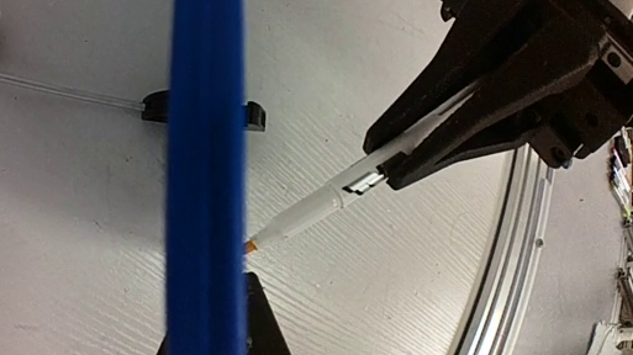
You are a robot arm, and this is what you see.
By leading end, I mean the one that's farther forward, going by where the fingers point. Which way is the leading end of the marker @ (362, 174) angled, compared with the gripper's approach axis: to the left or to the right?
To the right.
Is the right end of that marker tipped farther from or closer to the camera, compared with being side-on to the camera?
Farther from the camera.
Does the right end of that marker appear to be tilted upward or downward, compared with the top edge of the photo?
Upward.
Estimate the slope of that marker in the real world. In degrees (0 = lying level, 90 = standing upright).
25 deg.
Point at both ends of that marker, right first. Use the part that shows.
(472, 87) and (246, 251)
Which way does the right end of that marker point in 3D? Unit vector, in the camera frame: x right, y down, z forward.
[0.82, -0.55, 0.16]
